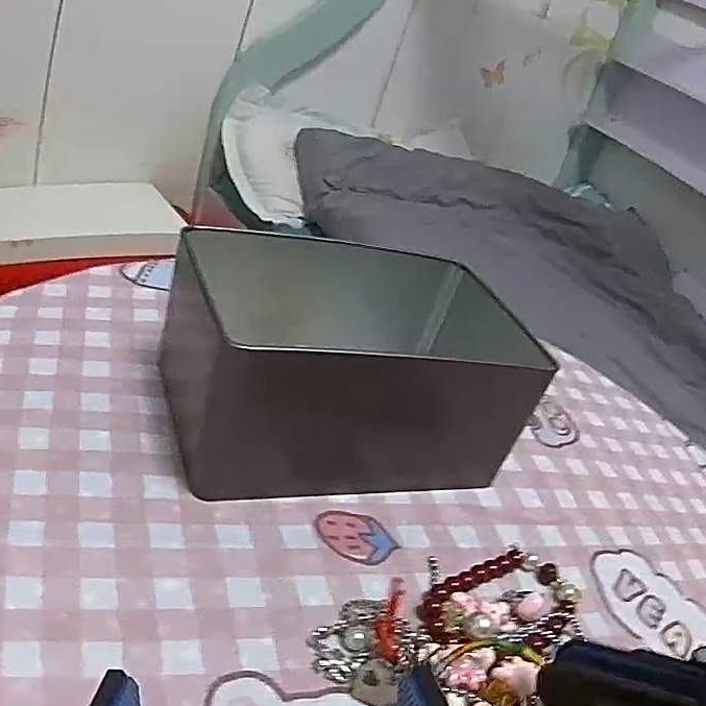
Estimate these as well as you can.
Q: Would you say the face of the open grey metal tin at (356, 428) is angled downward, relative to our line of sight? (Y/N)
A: Y
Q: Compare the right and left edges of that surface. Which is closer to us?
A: left
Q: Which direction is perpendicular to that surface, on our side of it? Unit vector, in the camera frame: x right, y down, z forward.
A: [0.35, 0.58, -0.74]
